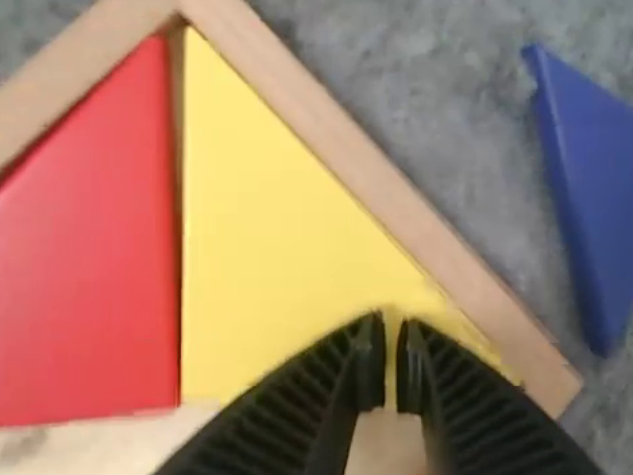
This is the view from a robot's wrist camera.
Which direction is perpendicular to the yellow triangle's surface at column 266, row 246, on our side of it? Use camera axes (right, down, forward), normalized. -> (0.02, 0.09, -1.00)
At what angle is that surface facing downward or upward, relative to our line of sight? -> 6 deg down
